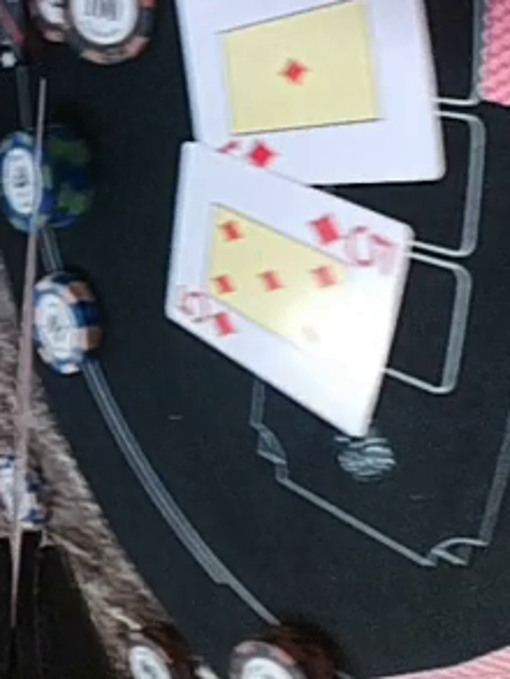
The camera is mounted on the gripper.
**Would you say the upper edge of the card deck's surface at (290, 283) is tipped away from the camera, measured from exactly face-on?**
no

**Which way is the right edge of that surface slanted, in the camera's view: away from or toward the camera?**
toward

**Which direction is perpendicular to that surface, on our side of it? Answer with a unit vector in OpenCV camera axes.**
x=-0.71, y=0.23, z=-0.67

